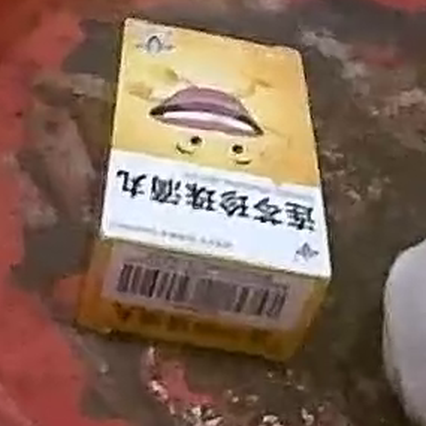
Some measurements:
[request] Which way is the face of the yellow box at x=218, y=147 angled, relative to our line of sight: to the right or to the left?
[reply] To the right
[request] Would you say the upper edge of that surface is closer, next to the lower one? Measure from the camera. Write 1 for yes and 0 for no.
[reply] 0
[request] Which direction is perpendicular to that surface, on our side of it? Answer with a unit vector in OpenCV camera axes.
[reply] [0.24, -0.71, -0.67]
